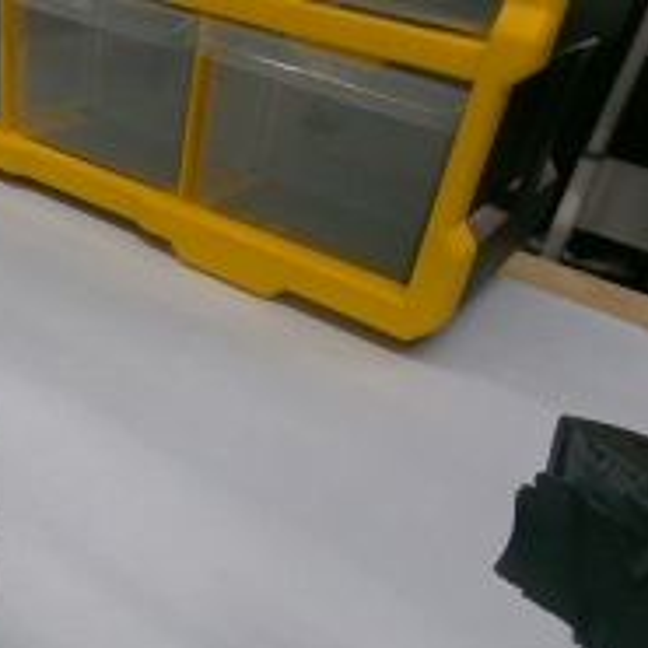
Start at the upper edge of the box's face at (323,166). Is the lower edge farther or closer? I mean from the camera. farther
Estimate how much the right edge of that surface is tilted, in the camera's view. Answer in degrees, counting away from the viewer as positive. -29
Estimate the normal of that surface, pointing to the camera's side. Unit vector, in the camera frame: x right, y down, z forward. (-0.48, 0.37, -0.79)
